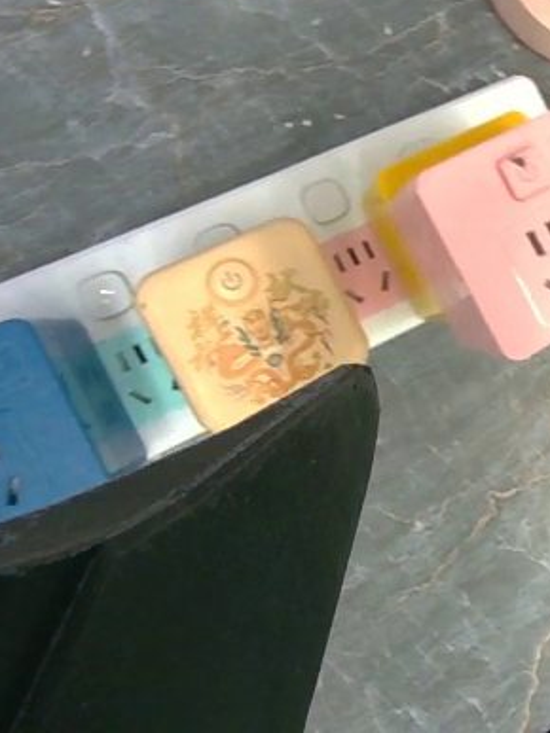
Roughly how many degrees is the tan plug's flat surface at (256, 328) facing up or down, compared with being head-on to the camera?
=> down by 1 degree
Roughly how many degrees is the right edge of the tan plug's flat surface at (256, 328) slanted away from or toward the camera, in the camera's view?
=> toward by 2 degrees
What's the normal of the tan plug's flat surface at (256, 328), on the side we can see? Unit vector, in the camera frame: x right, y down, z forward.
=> [-0.01, 0.06, -1.00]
